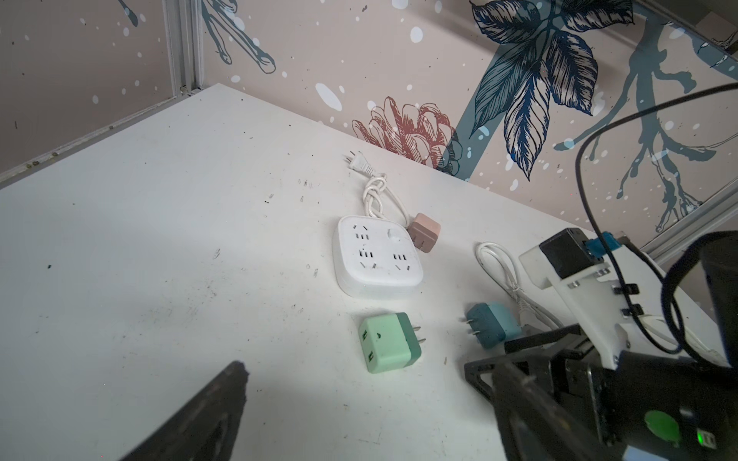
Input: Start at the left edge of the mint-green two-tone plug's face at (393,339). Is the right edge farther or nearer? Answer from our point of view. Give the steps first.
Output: Normal (right, down, forward): [0.29, -0.69, -0.66]
Result: farther
